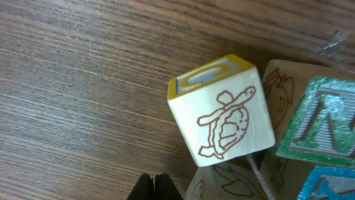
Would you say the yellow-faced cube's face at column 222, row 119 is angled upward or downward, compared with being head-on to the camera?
Downward
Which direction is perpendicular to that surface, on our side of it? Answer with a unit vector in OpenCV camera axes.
x=0.01, y=0.34, z=-0.94
